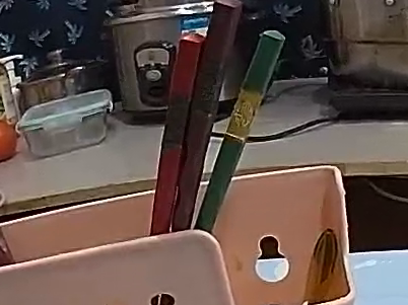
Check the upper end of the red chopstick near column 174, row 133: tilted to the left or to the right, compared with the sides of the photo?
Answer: To the right
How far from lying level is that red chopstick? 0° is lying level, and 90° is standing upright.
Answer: 64°
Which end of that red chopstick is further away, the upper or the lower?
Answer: The lower end
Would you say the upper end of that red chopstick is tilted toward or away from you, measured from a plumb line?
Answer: Toward me
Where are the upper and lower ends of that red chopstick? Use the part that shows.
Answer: column 191, row 32 and column 160, row 235
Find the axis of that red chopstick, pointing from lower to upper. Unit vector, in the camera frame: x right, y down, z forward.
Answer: (0.14, -0.84, -0.53)
